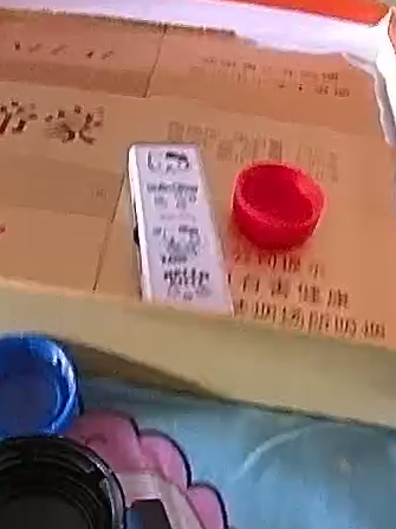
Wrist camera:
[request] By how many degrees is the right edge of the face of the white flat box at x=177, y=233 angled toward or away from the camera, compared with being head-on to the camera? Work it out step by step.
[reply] Normal (right, down, forward): x=0.10, y=-0.68, z=-0.72
Result: away by 6 degrees
